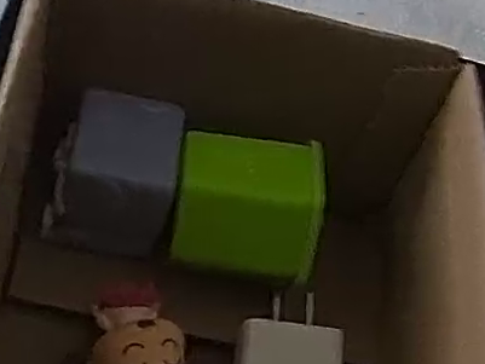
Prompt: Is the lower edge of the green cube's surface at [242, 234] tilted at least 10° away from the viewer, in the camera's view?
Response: yes

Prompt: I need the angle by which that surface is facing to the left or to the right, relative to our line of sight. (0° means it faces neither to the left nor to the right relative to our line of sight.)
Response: 2° to the left

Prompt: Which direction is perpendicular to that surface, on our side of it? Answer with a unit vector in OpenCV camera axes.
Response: x=-0.03, y=0.33, z=-0.94

